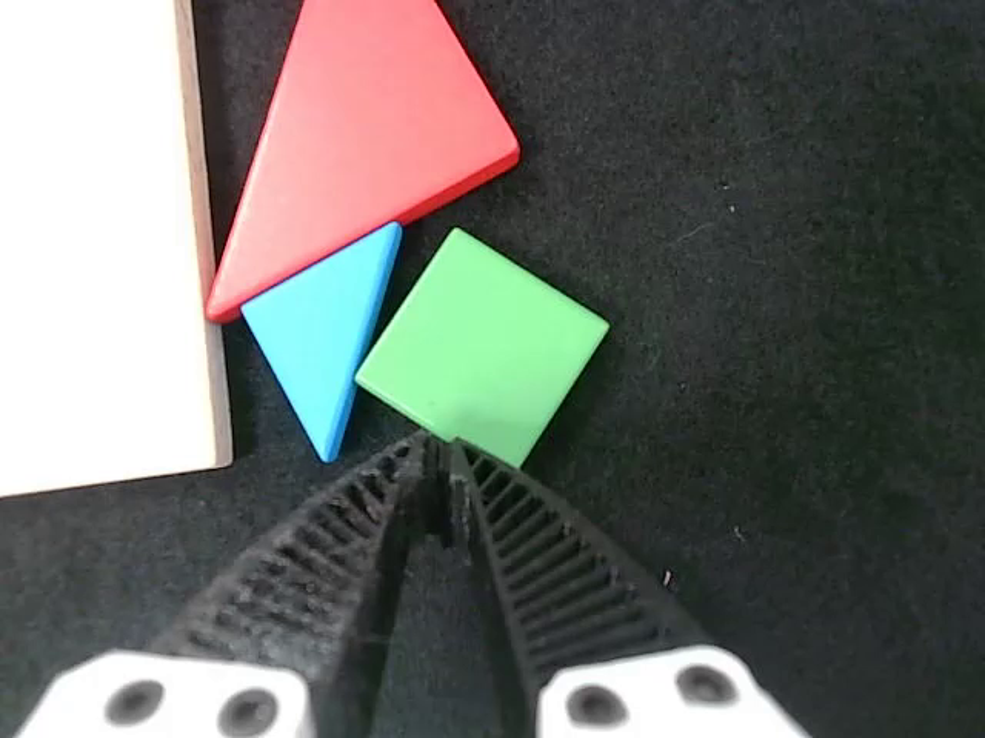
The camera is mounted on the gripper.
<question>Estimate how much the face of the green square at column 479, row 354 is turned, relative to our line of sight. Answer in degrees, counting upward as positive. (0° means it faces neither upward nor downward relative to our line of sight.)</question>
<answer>6</answer>
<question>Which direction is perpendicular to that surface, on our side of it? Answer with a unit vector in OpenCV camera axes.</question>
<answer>x=-0.01, y=-0.08, z=-1.00</answer>
